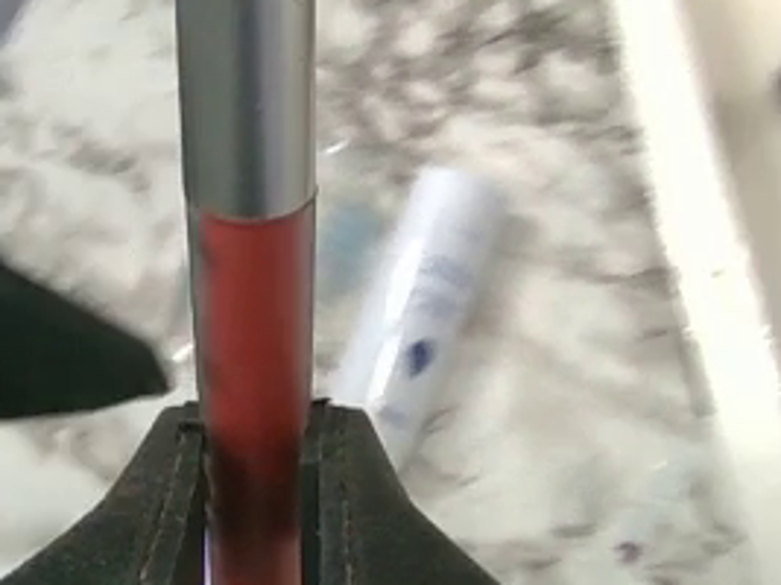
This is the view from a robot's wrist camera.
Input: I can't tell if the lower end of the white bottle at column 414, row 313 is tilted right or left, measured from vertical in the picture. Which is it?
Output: Left
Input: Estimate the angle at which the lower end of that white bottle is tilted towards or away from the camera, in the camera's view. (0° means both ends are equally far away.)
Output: 4 degrees towards
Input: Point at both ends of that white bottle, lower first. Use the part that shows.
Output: column 359, row 452 and column 469, row 173
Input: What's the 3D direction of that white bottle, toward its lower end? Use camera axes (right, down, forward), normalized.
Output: x=-0.37, y=0.93, z=-0.08
